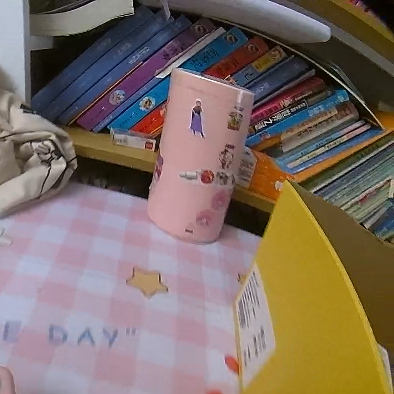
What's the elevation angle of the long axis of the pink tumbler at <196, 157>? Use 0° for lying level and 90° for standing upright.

89°

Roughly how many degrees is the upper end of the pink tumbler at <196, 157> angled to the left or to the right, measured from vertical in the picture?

right by 11°

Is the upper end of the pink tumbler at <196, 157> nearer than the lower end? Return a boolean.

true

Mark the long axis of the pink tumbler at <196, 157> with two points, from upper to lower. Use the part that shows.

<209, 77> and <177, 237>

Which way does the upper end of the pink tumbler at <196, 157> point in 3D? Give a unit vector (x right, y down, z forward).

x=0.27, y=-0.89, z=-0.36

